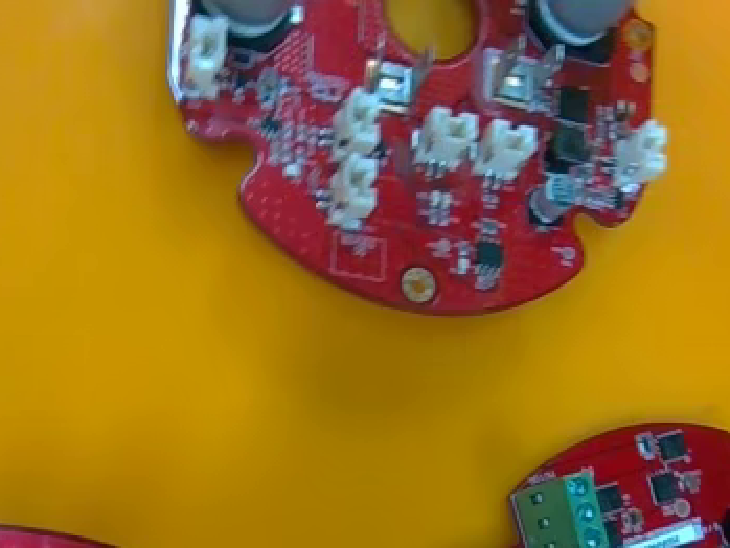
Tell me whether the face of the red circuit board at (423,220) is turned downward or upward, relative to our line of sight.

Up

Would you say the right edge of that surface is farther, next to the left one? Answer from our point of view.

Yes

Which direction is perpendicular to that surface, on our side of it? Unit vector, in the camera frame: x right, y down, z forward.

(0.36, -0.37, -0.86)

